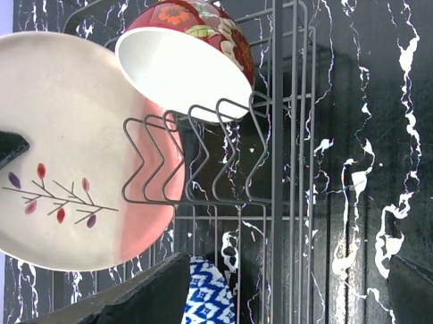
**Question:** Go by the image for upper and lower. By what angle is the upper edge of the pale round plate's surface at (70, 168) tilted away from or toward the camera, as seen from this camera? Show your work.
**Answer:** Normal (right, down, forward): [0.64, -0.06, -0.76]
Result: 4° away from the camera

